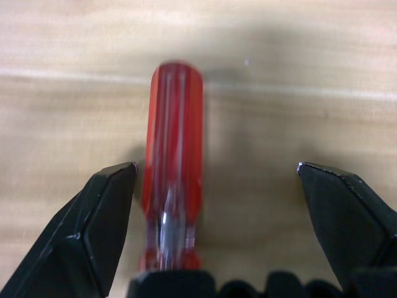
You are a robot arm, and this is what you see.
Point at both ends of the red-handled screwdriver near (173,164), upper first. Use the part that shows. (178,61) and (169,271)
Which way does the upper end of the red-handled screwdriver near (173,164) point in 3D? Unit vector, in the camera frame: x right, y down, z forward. x=0.02, y=-0.96, z=0.28
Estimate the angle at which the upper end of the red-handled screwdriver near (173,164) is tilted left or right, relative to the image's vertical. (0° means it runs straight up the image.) Right by 3°.
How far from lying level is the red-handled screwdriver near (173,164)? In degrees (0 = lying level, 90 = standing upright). 1°.
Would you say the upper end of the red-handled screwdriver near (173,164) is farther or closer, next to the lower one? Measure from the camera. Farther.
